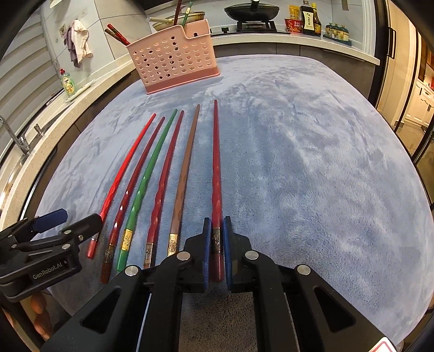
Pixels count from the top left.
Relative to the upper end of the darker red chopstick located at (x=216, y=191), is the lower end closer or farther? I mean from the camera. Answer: Closer
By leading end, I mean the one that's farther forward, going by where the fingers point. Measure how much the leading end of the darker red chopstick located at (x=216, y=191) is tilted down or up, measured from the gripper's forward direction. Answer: Up by 38 degrees
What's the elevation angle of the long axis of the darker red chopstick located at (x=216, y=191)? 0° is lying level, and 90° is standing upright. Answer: 1 degree
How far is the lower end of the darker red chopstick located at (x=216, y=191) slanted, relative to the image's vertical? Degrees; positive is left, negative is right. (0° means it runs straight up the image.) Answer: 0
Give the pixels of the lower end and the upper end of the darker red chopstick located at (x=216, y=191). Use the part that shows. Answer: (x=217, y=281) and (x=216, y=100)
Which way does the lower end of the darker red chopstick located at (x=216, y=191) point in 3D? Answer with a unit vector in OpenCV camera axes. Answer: [0.00, 0.78, -0.63]
